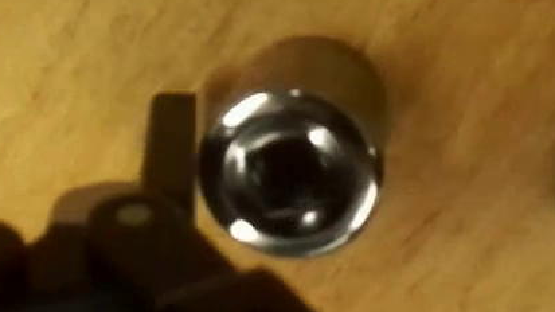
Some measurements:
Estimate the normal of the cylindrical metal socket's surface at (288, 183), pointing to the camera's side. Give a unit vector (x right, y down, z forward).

(-0.08, 0.42, -0.91)

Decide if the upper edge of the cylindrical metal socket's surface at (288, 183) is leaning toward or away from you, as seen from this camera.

Toward me.

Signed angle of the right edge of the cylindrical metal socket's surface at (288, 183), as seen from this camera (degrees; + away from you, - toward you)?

-5

